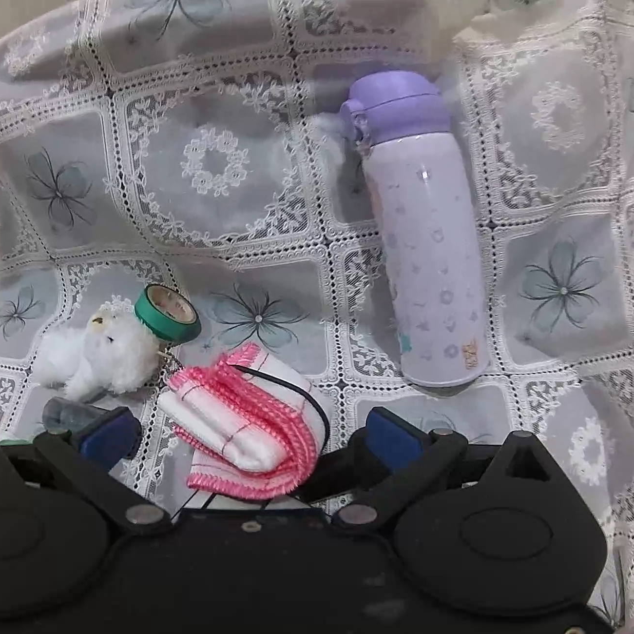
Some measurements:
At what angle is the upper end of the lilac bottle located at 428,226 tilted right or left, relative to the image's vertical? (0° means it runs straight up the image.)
11 degrees left
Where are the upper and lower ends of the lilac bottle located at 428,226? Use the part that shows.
384,70 and 447,387
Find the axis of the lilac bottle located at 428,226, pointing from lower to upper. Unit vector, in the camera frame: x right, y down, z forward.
[-0.22, -0.93, -0.29]
